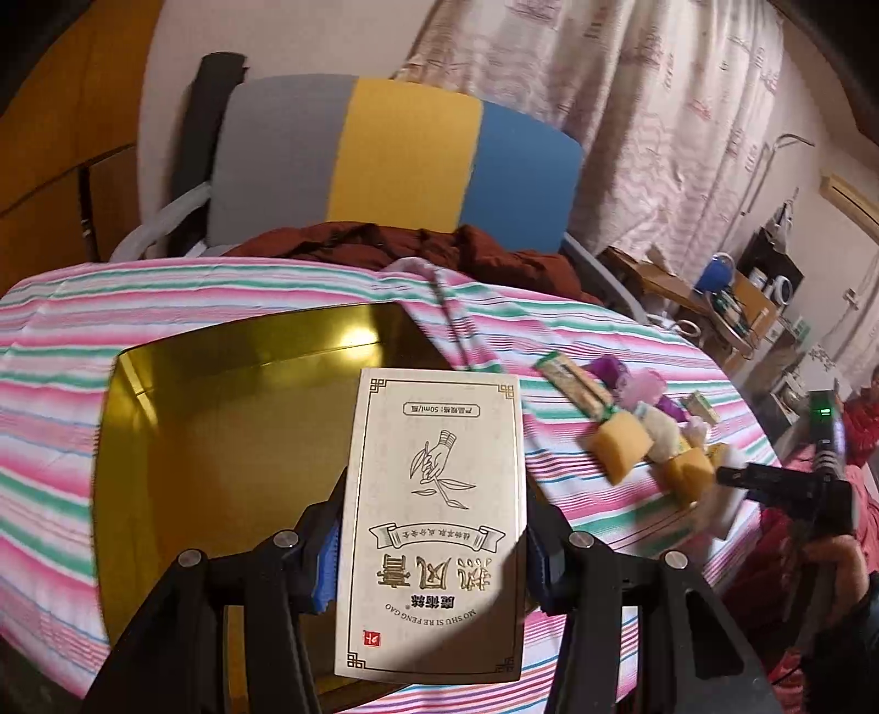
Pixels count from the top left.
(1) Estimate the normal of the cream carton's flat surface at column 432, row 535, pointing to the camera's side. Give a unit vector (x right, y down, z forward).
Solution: [0.05, -0.59, -0.81]
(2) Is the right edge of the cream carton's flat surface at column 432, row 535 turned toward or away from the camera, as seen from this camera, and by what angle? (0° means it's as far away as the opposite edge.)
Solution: Away by 2°
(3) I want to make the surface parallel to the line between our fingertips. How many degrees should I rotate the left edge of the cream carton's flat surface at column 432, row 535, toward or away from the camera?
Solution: Turn it away from the camera by 1°
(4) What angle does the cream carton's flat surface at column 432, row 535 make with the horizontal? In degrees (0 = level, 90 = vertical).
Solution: 18°
